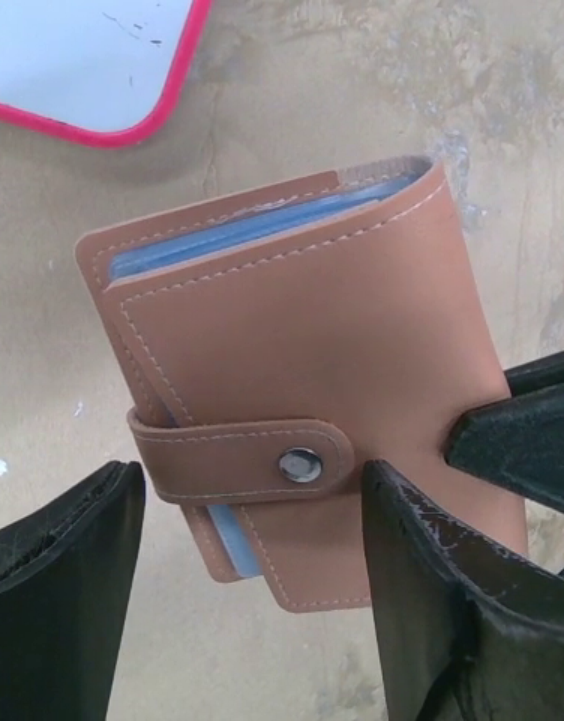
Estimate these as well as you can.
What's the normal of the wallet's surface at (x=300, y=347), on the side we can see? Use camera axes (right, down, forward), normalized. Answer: x=-0.02, y=0.49, z=-0.87
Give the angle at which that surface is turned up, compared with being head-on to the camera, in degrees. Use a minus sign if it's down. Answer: -28
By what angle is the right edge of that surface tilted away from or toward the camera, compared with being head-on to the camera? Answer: 0 deg
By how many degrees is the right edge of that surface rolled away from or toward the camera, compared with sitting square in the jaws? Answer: Toward by 1 deg
